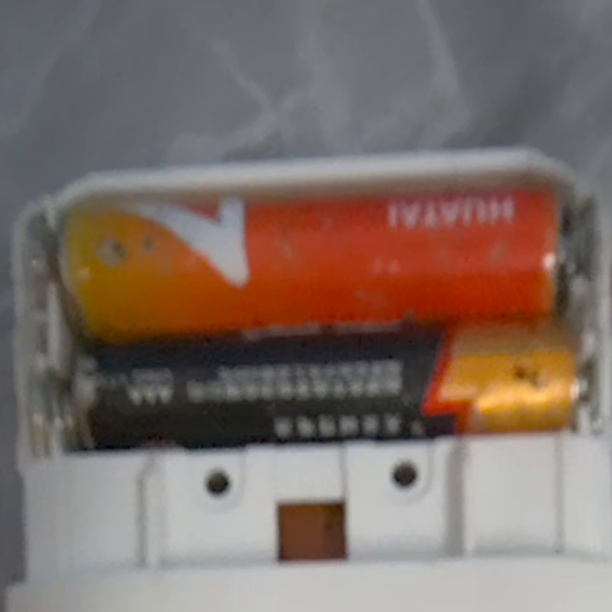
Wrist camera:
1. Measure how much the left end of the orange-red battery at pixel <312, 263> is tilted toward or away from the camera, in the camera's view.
away from the camera by 5 degrees
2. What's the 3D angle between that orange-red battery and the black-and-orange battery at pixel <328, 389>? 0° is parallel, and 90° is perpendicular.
1 degree
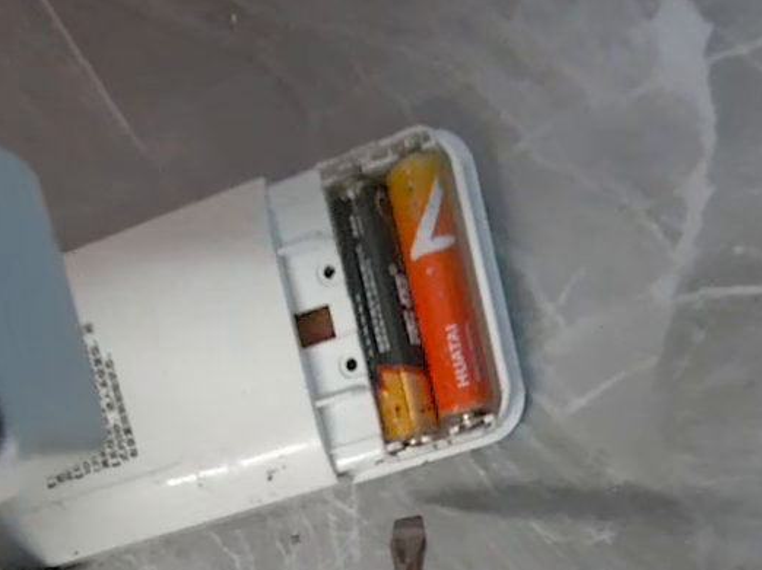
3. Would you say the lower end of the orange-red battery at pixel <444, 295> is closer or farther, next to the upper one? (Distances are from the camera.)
closer
